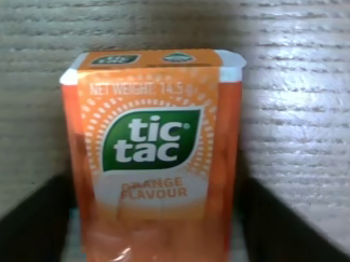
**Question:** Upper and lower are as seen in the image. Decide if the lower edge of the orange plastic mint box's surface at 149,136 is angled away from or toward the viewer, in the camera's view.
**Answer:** away from the viewer

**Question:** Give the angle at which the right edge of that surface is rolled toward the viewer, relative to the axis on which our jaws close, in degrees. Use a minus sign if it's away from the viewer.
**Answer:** -2

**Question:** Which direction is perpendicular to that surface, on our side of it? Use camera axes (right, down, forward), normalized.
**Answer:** (0.03, 0.40, -0.92)

